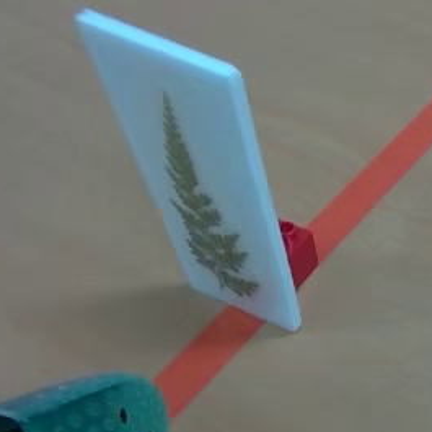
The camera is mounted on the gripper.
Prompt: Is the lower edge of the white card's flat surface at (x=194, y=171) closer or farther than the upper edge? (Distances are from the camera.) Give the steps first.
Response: Normal (right, down, forward): [-0.63, 0.59, -0.50]
Result: farther

